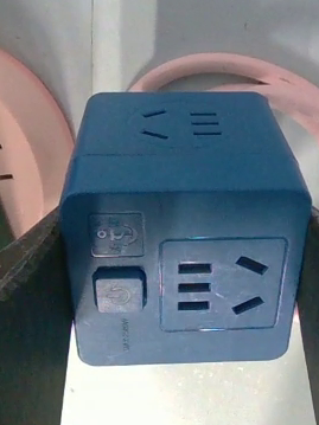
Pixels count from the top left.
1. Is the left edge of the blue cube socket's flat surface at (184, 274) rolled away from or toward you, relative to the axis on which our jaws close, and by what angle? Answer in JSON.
{"direction": "toward", "degrees": 3}
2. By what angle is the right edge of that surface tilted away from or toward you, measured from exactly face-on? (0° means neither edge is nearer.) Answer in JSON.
{"direction": "away", "degrees": 4}
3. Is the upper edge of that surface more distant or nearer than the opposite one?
nearer
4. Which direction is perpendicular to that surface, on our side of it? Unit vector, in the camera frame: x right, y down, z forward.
[0.01, 0.55, -0.84]
